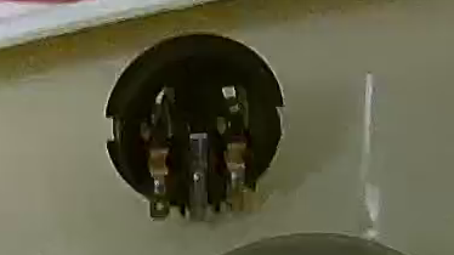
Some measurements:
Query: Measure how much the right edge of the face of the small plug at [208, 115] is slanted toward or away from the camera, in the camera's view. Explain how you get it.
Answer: Normal (right, down, forward): (0.11, 0.23, -0.97)
Result: Away by 5 degrees
